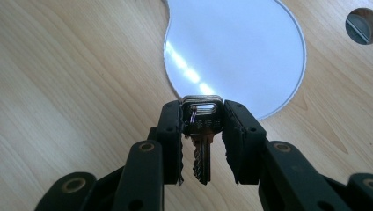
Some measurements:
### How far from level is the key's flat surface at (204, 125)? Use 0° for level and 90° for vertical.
7°

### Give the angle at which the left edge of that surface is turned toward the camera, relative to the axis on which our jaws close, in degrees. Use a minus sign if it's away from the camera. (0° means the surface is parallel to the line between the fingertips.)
4

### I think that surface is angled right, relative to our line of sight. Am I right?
yep

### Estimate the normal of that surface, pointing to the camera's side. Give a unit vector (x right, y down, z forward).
x=0.08, y=0.02, z=-1.00

